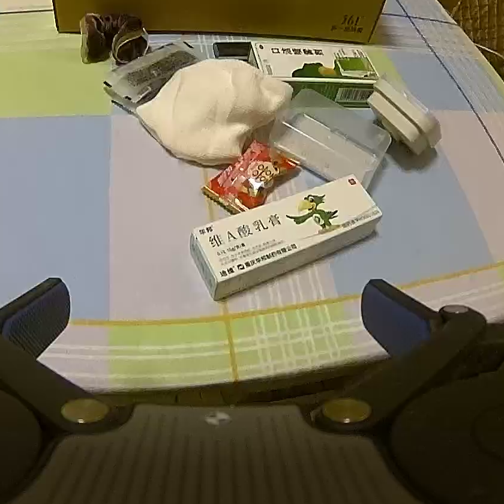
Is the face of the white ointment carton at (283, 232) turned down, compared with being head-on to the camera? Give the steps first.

Normal (right, down, forward): (0.18, -0.45, -0.87)
Result: no

